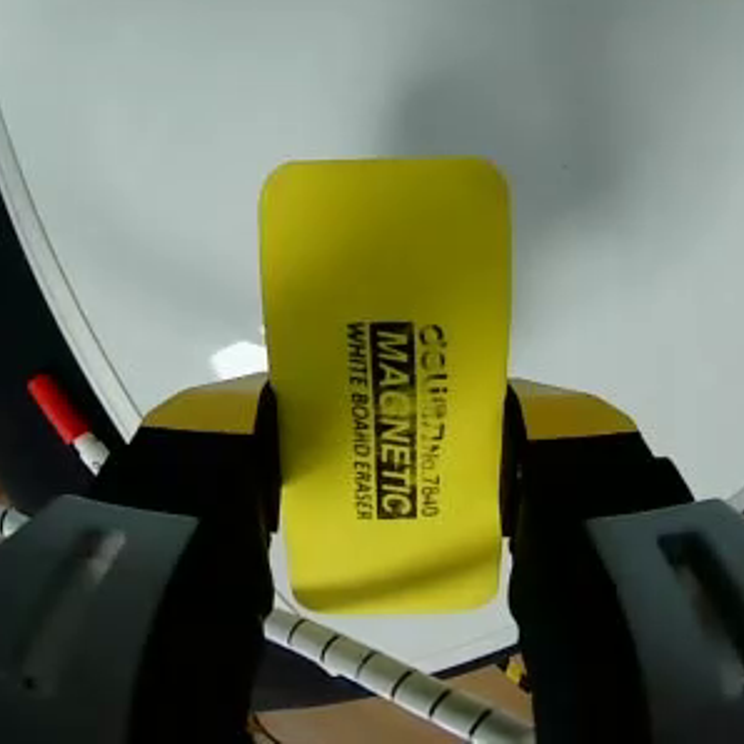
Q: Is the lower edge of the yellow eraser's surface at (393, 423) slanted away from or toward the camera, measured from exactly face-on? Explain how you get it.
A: Normal (right, down, forward): (-0.02, 0.30, -0.95)
Result: Away from the camera
